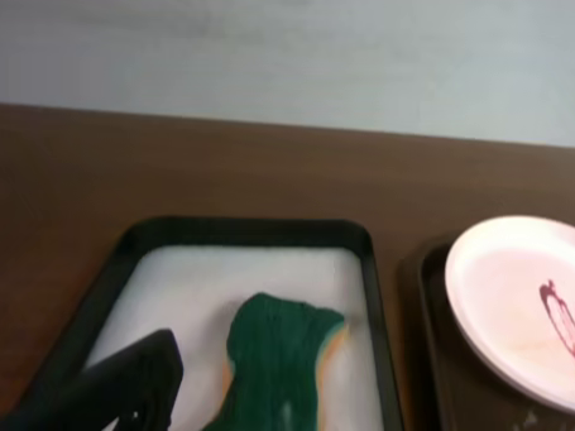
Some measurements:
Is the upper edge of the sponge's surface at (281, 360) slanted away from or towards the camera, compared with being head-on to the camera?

away from the camera

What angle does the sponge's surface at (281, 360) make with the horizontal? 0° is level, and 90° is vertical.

5 degrees

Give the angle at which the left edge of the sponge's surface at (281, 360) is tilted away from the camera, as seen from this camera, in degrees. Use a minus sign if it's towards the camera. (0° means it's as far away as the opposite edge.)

6

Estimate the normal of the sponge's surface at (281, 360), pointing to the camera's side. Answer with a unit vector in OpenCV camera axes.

x=-0.06, y=-0.78, z=-0.62

